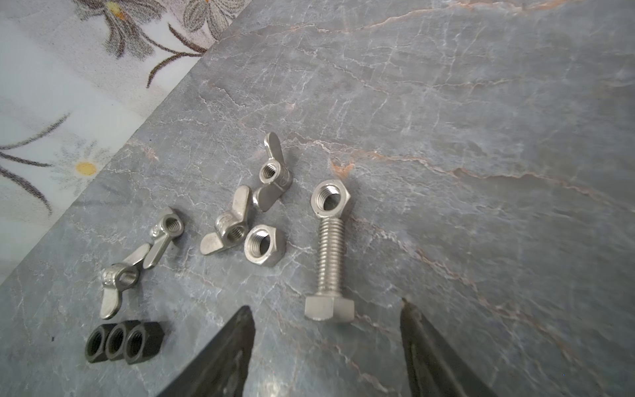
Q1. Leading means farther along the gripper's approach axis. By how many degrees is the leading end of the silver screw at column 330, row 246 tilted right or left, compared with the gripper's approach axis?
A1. right by 1 degree

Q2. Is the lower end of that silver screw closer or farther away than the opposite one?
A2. closer

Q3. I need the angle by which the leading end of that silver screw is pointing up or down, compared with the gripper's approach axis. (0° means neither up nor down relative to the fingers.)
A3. up by 29 degrees

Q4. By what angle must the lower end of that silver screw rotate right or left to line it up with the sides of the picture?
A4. 0 degrees

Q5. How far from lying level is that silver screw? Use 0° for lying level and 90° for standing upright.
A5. 9 degrees

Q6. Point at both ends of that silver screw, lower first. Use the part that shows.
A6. column 330, row 322 and column 329, row 179

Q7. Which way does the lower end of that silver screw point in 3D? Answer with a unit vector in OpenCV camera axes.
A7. x=-0.03, y=0.85, z=-0.53

